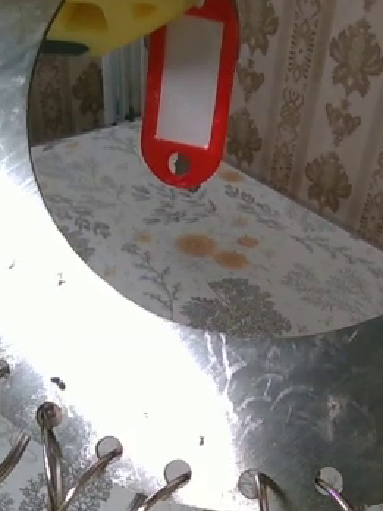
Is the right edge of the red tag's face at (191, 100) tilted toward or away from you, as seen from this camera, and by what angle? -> 8 deg toward
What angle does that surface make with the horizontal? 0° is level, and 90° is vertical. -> 76 deg
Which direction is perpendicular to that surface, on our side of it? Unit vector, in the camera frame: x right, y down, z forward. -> x=-0.14, y=0.32, z=-0.93
